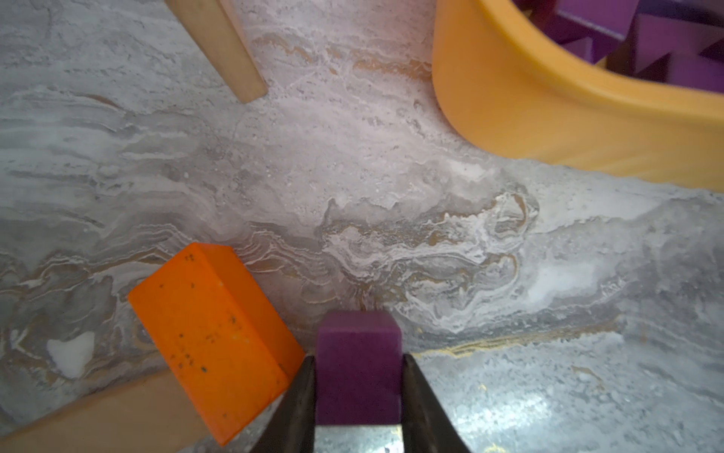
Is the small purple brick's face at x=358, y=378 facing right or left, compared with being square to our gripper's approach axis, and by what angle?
3° right
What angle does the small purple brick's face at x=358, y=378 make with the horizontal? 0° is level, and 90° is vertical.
3°
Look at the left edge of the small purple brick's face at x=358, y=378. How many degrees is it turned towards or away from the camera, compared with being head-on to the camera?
3° towards the camera
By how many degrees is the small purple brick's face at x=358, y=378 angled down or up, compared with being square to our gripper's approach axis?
35° up
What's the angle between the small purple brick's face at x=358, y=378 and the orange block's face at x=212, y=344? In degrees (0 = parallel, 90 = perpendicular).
2°
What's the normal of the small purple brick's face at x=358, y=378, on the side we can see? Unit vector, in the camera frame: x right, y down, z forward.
(0.06, -0.12, -0.99)
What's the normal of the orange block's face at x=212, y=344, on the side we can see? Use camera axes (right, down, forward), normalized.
(0.02, -0.11, -0.99)
